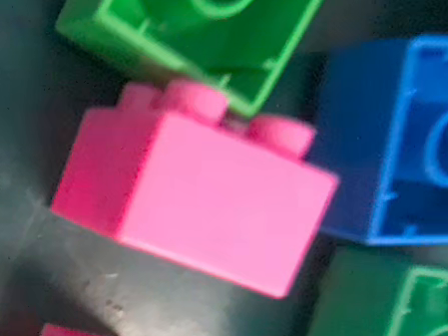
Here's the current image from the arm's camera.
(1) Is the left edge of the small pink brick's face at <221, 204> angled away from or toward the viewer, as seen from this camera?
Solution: toward
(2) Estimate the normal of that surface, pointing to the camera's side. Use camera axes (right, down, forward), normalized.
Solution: x=0.50, y=0.19, z=-0.84
